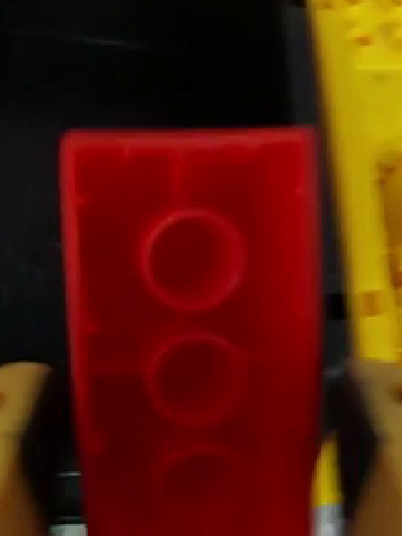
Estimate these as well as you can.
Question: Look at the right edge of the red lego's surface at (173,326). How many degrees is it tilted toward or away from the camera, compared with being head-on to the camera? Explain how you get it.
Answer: Normal (right, down, forward): (0.10, 0.23, -0.97)
Result: Away by 3 degrees

